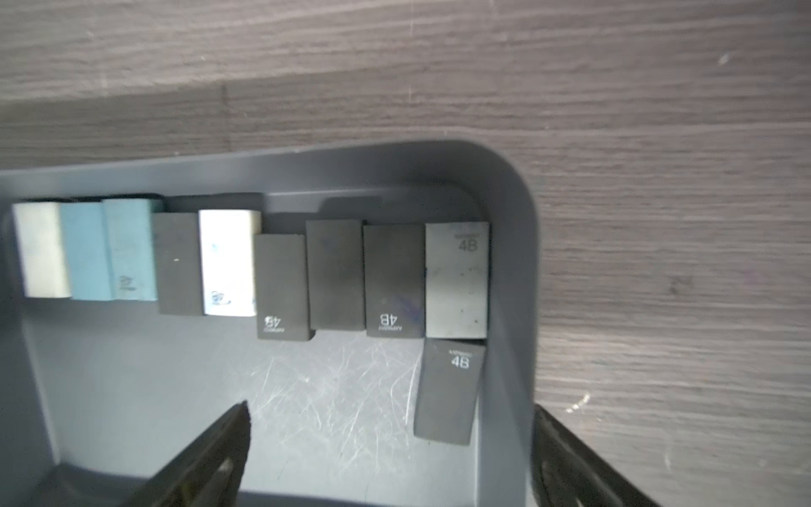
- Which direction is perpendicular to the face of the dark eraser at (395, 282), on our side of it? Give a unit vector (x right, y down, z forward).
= [-0.10, 0.11, -0.99]
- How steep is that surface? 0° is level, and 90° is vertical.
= 2°
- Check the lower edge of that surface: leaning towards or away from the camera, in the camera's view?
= Away from the camera
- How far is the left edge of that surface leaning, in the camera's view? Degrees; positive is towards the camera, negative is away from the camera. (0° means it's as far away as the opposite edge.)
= -8
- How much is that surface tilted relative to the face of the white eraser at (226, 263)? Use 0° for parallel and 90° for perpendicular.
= 2°
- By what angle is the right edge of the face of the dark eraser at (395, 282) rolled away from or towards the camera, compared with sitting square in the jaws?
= 8° towards the camera
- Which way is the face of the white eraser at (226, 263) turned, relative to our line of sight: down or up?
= Down
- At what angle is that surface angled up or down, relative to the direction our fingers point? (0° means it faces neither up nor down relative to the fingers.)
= 18° up
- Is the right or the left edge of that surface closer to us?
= The right edge
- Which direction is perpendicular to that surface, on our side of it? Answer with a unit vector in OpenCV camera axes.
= [-0.08, 0.14, -0.99]
